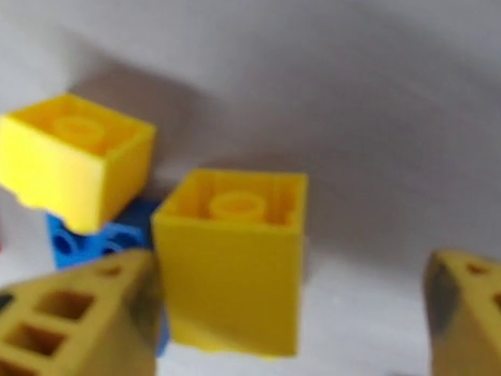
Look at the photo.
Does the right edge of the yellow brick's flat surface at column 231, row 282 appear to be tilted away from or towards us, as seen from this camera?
Towards us.

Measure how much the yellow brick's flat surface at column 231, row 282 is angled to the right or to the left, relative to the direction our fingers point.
To the left by 2°.

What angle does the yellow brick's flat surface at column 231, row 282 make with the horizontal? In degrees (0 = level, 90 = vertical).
3°.

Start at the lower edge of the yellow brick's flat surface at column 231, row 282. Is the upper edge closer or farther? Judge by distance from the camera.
Closer.

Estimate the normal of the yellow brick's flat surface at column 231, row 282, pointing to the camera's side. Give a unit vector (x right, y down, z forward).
[-0.14, 0.35, -0.93]

